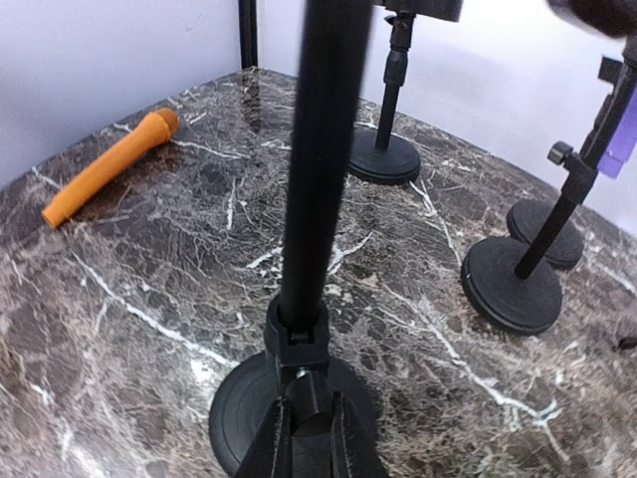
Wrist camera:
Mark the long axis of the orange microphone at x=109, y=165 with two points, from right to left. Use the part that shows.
x=176, y=115 and x=45, y=220
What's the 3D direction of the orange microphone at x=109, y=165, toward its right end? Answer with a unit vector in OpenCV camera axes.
(0.43, -0.67, 0.60)
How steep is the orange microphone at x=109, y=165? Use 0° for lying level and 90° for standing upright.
3 deg.
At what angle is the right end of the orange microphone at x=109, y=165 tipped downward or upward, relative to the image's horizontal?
Up by 39 deg.
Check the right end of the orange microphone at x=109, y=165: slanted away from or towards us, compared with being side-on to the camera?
Away.
